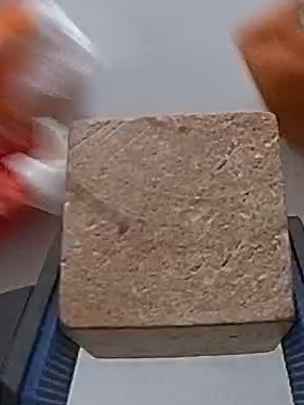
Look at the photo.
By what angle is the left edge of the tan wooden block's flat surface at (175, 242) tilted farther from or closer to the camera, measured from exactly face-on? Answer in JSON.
{"direction": "farther", "degrees": 6}
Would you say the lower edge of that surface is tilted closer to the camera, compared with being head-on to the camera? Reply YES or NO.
YES
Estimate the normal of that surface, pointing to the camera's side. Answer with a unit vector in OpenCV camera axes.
[-0.12, -0.40, -0.91]
